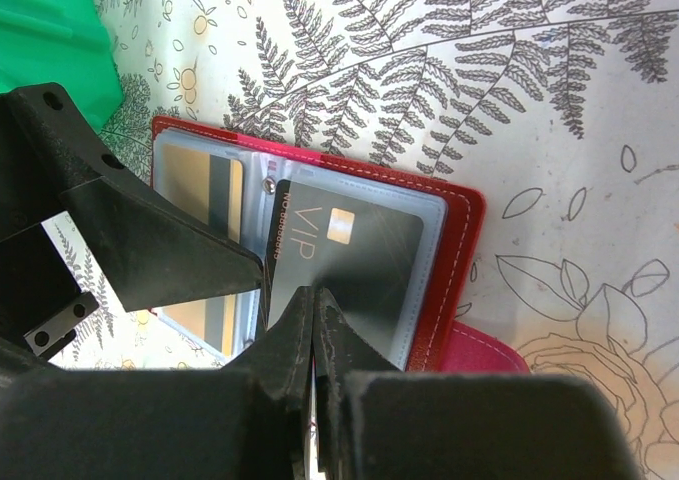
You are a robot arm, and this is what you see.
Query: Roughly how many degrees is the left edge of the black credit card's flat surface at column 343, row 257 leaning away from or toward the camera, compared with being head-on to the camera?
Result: 30° away.
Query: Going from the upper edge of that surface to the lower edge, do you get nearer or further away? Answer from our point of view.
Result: Further away.
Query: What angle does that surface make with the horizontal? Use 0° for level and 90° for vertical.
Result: 5°.
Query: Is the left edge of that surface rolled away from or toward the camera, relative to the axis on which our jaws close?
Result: Away.
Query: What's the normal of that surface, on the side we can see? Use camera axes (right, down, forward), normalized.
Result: (-0.49, 0.12, -0.86)
